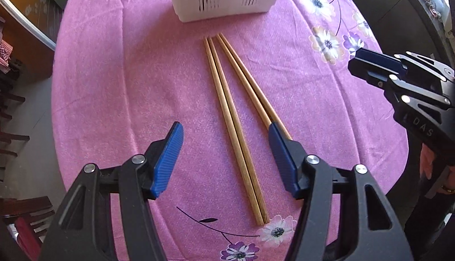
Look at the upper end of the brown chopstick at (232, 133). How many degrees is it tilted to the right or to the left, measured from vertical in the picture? 17 deg left
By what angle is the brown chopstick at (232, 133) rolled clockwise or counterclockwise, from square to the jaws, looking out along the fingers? 19 deg CCW
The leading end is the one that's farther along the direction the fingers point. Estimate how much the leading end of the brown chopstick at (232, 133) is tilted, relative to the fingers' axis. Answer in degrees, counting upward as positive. 59
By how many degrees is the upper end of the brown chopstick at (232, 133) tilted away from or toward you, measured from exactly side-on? 2 deg toward
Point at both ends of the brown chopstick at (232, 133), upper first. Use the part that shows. (204, 38) and (261, 225)
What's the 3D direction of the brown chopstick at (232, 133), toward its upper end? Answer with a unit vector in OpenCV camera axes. (-0.28, -0.96, 0.00)
